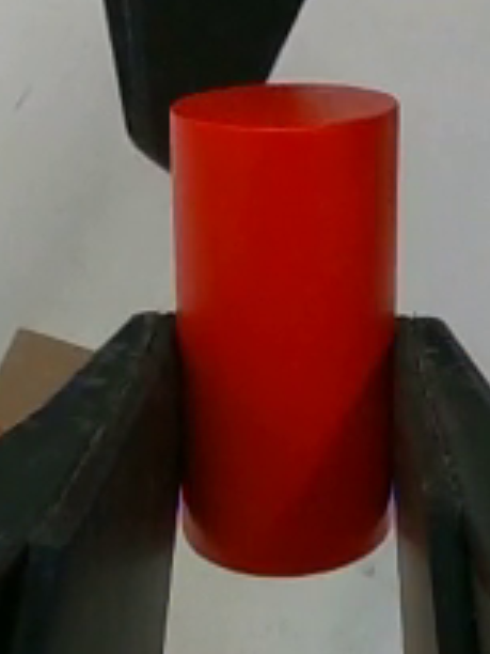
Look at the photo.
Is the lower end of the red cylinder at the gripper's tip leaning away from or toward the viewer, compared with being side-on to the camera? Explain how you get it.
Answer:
Ends: lower (289, 575); upper (274, 85)
Axis, upper to lower (right, down, forward): (0.04, 0.93, 0.36)
Result: away from the viewer
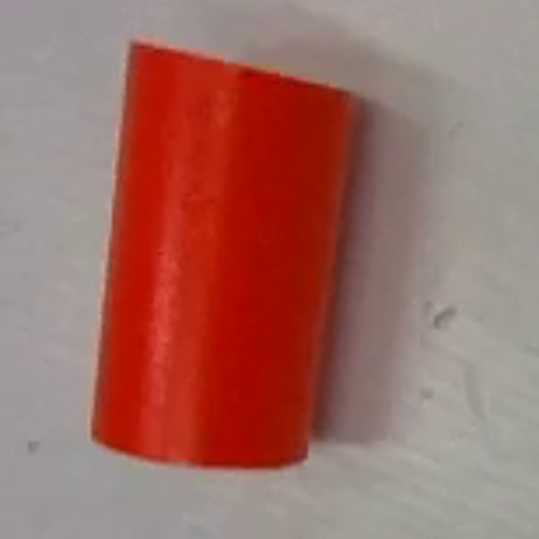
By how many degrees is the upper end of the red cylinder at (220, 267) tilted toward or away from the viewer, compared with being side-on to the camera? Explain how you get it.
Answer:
Ends: upper (239, 62); lower (202, 468)
Axis, lower to upper (right, down, forward): (0.12, -0.98, -0.14)
Result: 8 degrees toward the viewer
